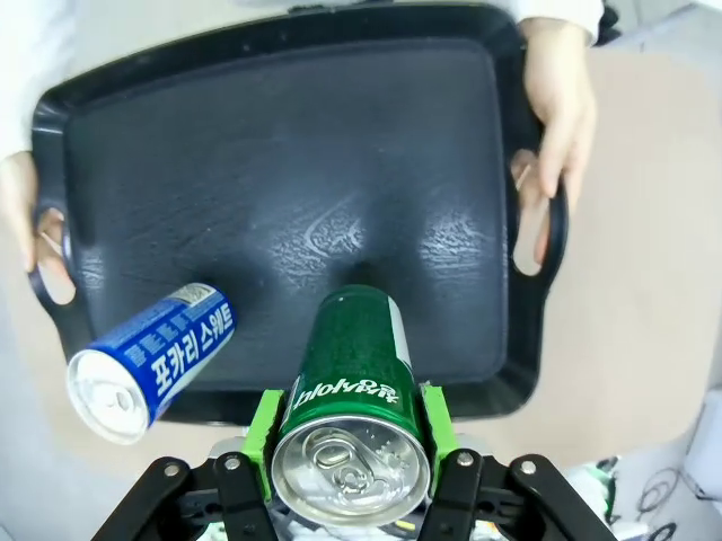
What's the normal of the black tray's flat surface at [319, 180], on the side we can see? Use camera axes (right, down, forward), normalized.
x=-0.03, y=0.21, z=-0.98
